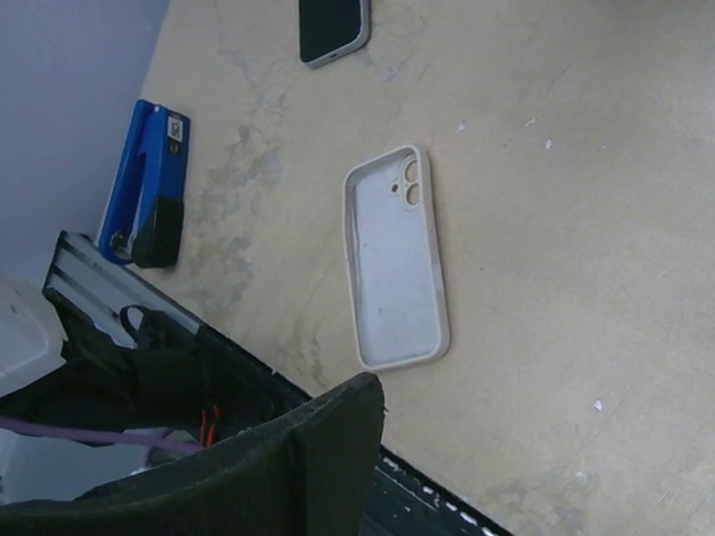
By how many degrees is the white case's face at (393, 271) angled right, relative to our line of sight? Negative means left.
-43
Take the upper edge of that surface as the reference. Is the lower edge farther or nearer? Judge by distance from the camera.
nearer
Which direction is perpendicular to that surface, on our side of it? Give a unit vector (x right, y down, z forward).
[-0.72, -0.14, -0.68]
